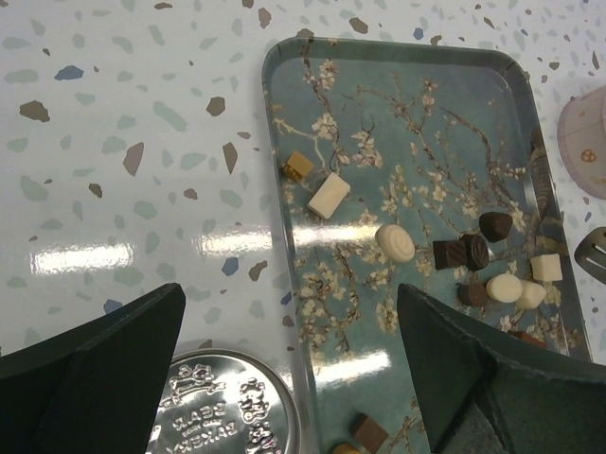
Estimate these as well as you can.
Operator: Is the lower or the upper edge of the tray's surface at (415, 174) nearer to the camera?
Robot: the lower edge
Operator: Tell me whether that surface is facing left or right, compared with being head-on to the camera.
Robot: right
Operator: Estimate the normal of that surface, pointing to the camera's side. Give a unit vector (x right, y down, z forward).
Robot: x=0.29, y=-0.16, z=-0.94
